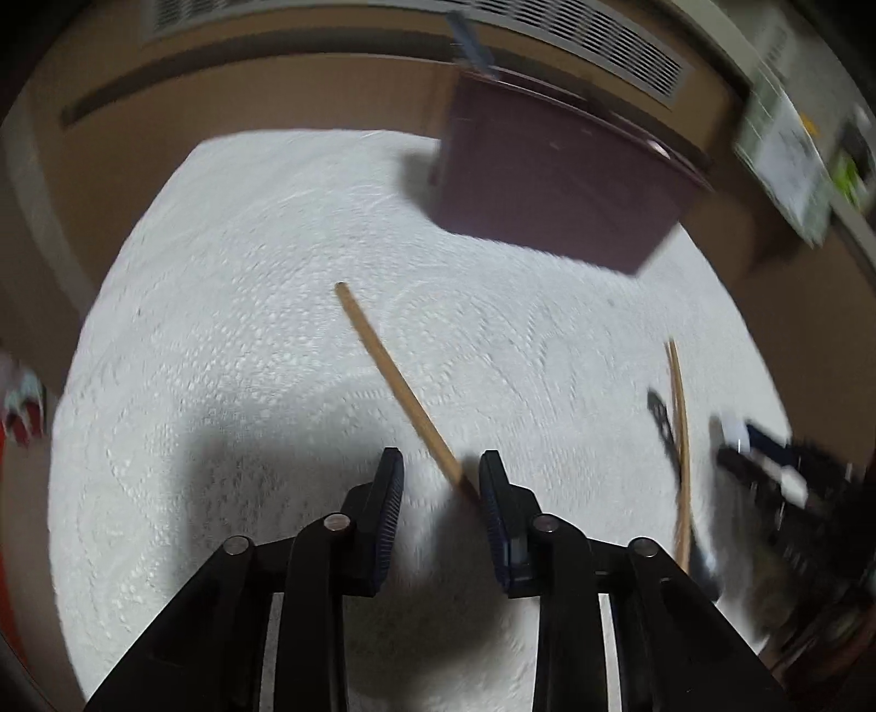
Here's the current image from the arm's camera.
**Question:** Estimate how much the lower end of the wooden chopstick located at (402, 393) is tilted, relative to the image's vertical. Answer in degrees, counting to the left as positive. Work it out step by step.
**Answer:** Ends: lower (472, 500); upper (337, 283)
Result: -32

